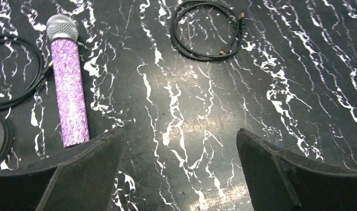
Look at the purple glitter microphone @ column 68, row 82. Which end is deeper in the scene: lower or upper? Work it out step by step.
Ends: upper column 60, row 14; lower column 76, row 145
Axis, lower to upper (right, down, forward): [-0.25, -0.94, 0.23]
Result: upper
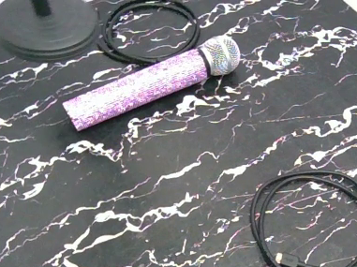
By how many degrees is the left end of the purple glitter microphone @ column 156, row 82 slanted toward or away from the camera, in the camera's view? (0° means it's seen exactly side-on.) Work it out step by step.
Ends: left column 69, row 117; right column 239, row 49
Axis, right to left (right, down, forward): [-0.89, 0.42, -0.20]
Result: toward by 12 degrees
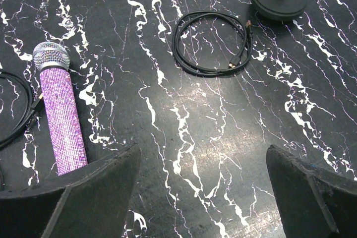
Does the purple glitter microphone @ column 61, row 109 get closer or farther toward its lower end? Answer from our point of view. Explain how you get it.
Ends: lower column 73, row 171; upper column 48, row 42
Axis, upper to lower (right, down, forward): [0.31, 0.90, -0.30]
Result: closer
